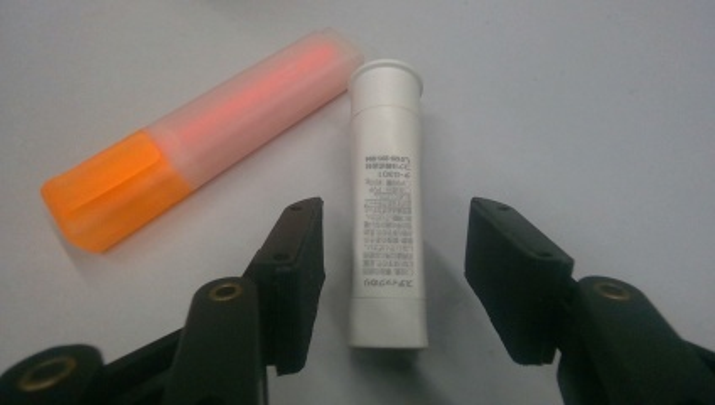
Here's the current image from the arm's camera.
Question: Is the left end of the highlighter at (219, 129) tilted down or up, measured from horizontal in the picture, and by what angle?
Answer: 32 degrees down

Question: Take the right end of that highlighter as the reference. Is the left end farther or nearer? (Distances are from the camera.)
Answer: Nearer

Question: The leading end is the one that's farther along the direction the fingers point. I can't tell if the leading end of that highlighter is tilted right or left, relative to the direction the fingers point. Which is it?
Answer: Right

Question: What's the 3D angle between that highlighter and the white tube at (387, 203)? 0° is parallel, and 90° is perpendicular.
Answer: 46 degrees

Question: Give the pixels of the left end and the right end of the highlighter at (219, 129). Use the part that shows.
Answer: (59, 231) and (355, 42)

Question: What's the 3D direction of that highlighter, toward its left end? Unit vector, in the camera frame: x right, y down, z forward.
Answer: x=-0.72, y=0.60, z=-0.34

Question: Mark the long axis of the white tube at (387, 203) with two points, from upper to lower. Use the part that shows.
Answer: (383, 59) and (390, 348)

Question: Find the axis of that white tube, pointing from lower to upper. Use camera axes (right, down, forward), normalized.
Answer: x=0.01, y=-0.92, z=0.39

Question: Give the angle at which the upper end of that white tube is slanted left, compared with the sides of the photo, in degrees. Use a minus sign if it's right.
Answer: 1

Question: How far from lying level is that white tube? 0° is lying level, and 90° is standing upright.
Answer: 4 degrees

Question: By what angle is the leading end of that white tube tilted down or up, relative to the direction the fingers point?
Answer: 50 degrees up

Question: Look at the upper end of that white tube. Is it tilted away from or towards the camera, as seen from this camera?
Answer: Away

